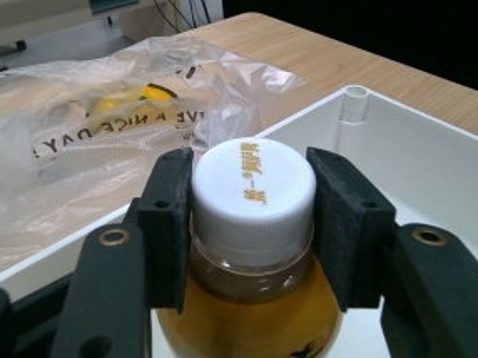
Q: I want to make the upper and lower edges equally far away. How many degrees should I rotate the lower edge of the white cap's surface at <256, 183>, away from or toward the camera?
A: turn it 48° away from the camera
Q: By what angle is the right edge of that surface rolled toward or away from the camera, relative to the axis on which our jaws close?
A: 0°
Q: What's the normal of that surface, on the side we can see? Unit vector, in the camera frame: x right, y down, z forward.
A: x=0.06, y=-0.75, z=-0.66
